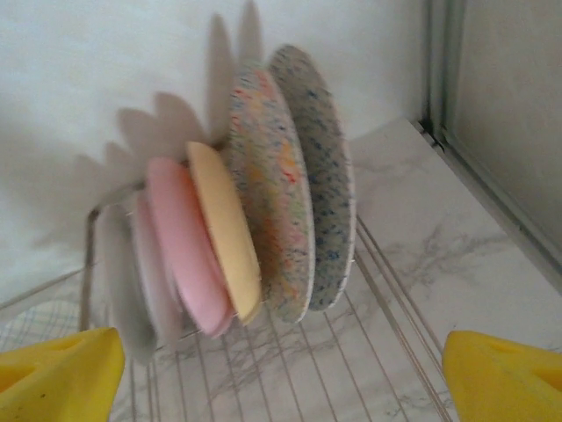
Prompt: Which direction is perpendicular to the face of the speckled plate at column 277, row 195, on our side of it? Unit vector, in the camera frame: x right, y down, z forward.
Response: (-0.94, 0.16, -0.30)

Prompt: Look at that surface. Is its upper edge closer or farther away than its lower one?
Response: Closer

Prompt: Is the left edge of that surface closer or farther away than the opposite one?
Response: Farther away

